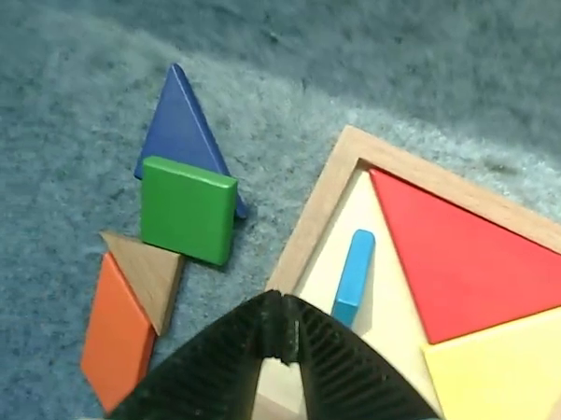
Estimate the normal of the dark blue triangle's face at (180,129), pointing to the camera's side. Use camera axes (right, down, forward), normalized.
[-0.17, -0.01, -0.99]
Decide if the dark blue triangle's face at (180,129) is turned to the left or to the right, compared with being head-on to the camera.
to the left
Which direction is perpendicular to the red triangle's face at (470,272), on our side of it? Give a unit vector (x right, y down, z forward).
[-0.19, -0.02, -0.98]
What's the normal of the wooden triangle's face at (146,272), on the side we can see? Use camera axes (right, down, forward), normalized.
[-0.16, -0.01, -0.99]
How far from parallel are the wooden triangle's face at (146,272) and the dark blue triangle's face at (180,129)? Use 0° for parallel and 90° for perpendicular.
1°
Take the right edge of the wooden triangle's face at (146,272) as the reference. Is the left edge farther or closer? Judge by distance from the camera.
farther
